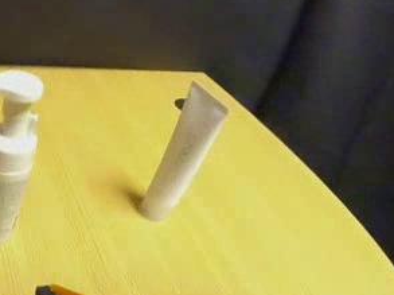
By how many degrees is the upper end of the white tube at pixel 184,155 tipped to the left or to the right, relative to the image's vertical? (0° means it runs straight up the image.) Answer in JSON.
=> {"direction": "right", "degrees": 26}
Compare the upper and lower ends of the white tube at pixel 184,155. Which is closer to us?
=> the upper end
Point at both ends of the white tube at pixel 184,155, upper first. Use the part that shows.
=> 213,89 and 150,219
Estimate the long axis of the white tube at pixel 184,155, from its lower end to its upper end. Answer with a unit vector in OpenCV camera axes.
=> x=0.37, y=-0.86, z=-0.36
